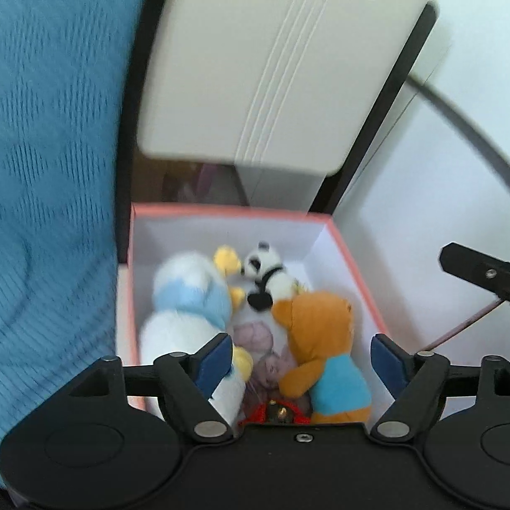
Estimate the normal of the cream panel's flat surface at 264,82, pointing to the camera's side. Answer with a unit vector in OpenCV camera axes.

[0.24, 0.73, -0.64]

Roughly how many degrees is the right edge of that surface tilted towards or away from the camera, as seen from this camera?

away by 14°

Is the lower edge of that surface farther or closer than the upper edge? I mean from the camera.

farther

